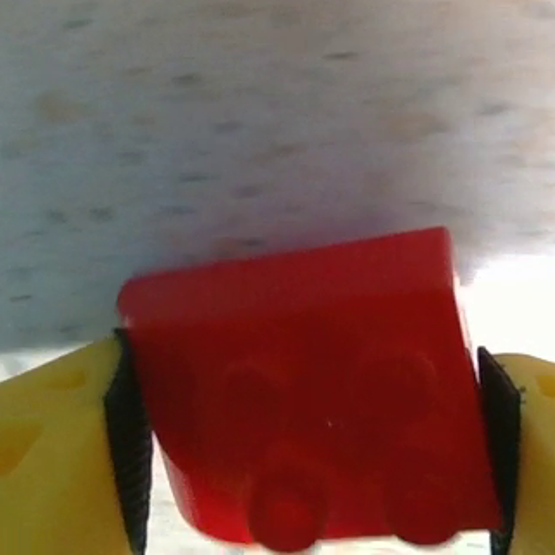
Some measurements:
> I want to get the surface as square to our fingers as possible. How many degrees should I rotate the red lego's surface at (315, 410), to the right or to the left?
Turn it right by 6 deg.
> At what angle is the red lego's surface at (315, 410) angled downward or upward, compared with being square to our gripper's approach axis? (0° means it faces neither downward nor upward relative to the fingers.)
Up by 31 deg.
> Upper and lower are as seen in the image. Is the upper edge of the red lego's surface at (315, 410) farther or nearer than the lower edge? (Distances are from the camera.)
Nearer.
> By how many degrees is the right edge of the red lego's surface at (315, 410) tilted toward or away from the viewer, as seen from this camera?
Toward by 6 deg.
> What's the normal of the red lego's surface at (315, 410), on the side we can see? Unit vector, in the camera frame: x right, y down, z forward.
[-0.15, 0.14, -0.98]
